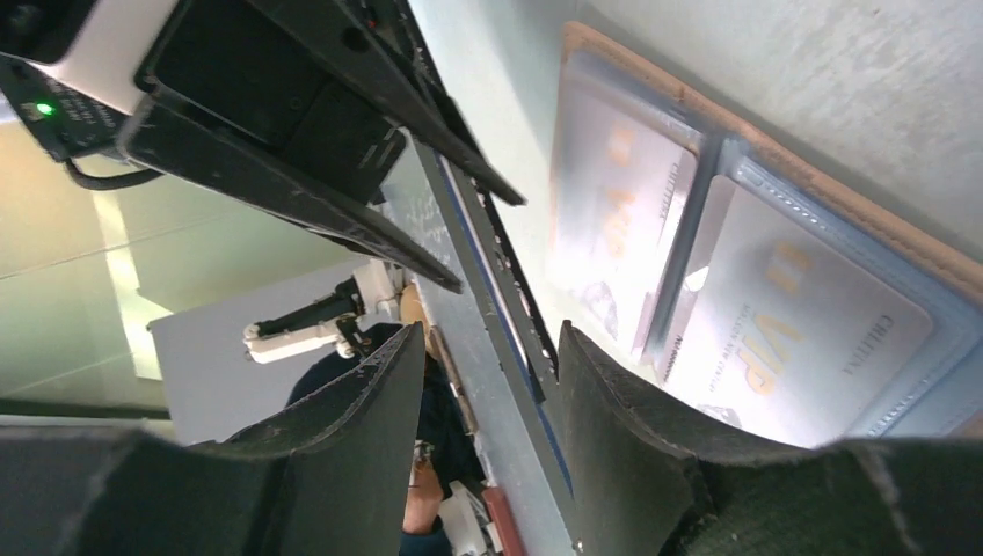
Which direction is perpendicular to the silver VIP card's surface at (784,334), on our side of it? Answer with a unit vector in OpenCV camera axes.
[-0.91, 0.31, -0.27]
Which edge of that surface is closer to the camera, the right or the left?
right
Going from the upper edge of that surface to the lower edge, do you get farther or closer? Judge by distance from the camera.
farther
